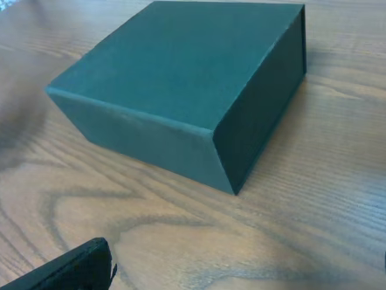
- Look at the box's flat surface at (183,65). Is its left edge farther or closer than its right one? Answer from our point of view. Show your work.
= Normal (right, down, forward): (-0.32, -0.63, -0.71)
Result: Farther
